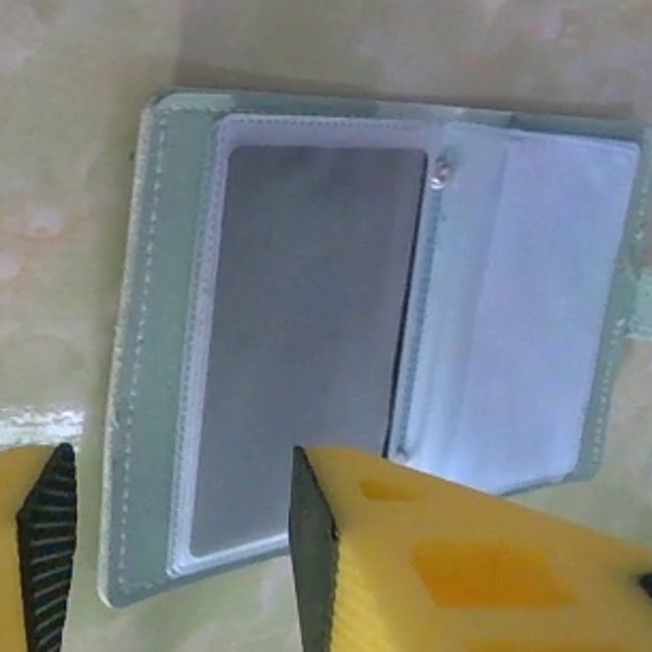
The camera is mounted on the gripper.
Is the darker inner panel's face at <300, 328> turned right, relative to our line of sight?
yep
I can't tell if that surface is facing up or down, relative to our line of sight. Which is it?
down
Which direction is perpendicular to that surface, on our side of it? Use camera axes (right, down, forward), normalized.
(0.61, 0.31, -0.73)
